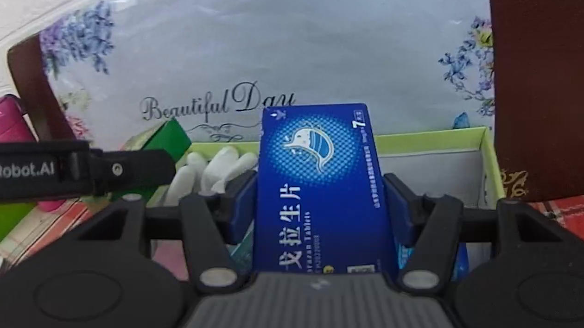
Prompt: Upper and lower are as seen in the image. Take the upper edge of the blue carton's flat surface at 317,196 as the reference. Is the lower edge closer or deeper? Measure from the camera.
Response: closer

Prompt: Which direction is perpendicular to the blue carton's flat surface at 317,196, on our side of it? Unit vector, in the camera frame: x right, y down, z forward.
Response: [-0.11, -0.57, -0.81]

